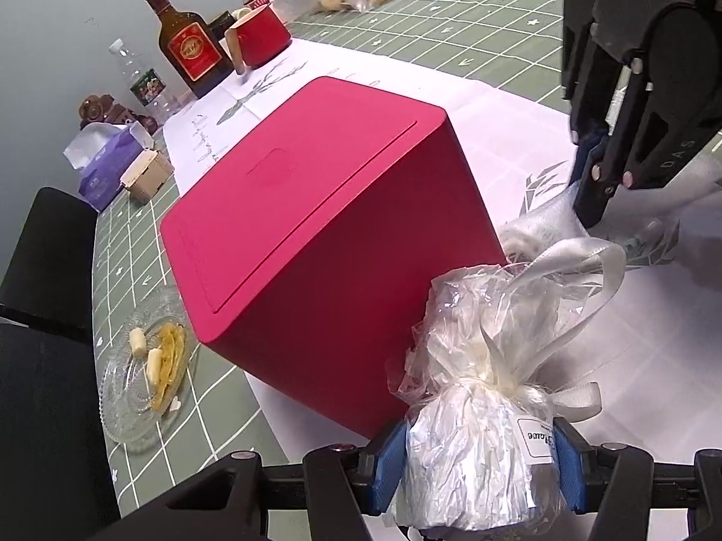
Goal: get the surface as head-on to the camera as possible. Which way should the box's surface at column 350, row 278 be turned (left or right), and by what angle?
turn it left by 33°

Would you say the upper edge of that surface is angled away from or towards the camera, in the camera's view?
towards

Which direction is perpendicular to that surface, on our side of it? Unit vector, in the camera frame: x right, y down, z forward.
(0.51, 0.44, -0.74)

